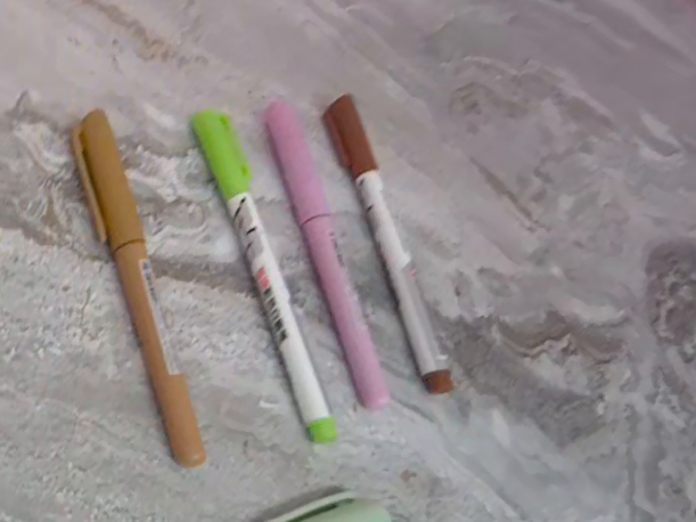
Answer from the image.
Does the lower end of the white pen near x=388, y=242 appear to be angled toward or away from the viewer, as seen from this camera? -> toward the viewer
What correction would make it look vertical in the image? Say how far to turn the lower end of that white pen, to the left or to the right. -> turn it to the left by 19 degrees
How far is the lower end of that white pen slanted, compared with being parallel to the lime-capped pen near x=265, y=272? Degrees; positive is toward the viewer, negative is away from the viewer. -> 6
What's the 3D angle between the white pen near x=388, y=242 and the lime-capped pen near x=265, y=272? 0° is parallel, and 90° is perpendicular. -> 7 degrees
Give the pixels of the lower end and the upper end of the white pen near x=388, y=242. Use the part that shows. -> x=442, y=393 and x=337, y=97
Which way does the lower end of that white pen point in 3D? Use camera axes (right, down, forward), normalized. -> [0.28, 0.89, -0.37]
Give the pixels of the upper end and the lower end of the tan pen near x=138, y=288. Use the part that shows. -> x=85, y=113 and x=192, y=467
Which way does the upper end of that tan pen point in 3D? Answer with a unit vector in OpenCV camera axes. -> [-0.35, -0.90, 0.25]
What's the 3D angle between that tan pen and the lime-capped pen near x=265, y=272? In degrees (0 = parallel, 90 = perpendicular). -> 1 degree
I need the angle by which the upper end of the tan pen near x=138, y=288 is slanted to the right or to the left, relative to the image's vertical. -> to the left by 17 degrees
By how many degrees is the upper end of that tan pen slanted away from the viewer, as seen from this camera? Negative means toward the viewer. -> 18
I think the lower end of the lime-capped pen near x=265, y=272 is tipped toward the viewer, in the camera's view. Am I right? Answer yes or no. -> yes
